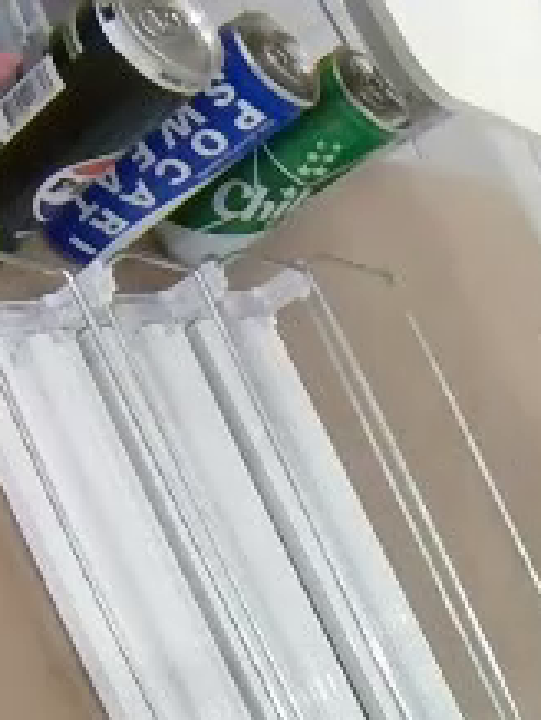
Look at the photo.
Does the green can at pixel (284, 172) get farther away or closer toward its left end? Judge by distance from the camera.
Farther away
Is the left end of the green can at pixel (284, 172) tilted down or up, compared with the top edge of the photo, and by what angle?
40° down
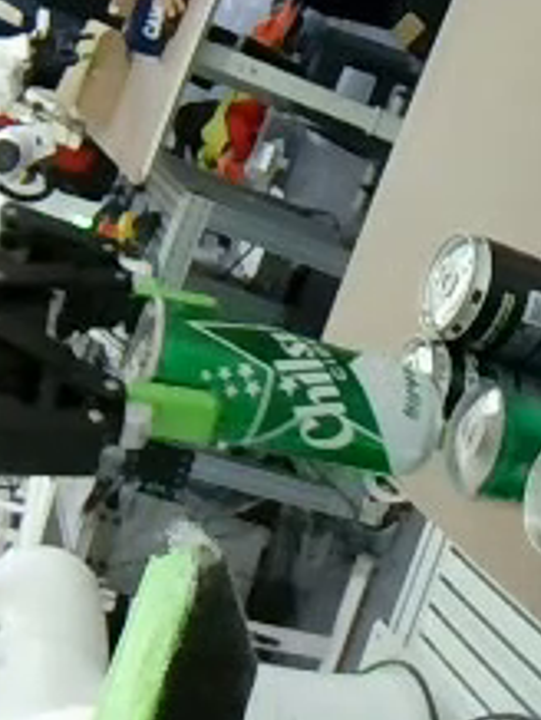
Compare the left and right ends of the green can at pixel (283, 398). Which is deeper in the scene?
Right
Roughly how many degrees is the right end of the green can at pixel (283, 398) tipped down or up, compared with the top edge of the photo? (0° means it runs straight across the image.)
14° down
